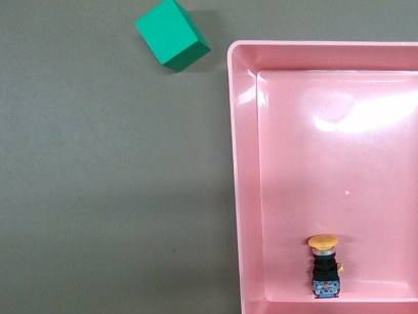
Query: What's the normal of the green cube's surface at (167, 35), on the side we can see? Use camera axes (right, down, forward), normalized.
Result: [-0.25, 0.11, -0.96]
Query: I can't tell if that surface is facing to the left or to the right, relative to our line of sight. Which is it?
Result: left
